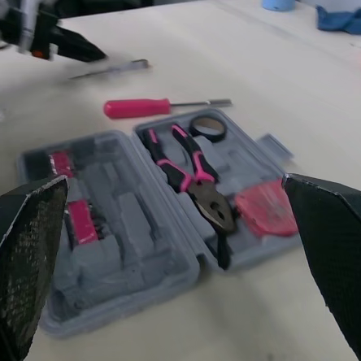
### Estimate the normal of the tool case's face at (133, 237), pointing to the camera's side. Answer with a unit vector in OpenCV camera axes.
[0.05, -0.71, -0.71]

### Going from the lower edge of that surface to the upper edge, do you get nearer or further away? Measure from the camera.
Further away

